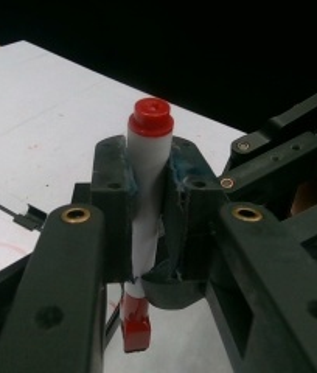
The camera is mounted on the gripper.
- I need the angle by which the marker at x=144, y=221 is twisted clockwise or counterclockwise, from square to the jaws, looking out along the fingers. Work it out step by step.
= Ends: lower x=129, y=352; upper x=158, y=98
Axis, upper to lower (right, down, forward): [-0.11, 0.89, 0.45]
Fingers: [-0.10, -0.30, 0.95]
Result: 4 degrees clockwise.
